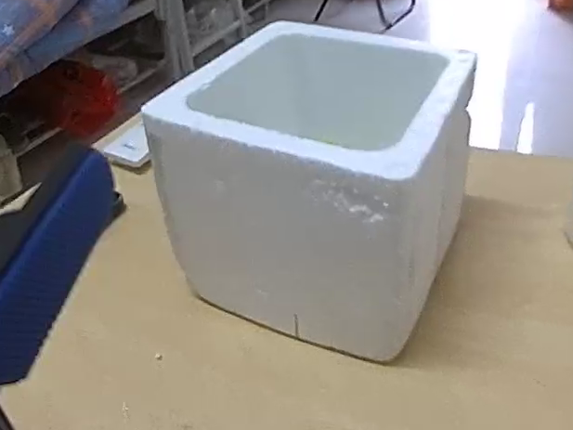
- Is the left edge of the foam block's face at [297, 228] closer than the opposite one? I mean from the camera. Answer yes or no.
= no
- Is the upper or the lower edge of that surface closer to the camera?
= upper
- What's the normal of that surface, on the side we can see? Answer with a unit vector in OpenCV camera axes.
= [-0.46, 0.59, -0.66]
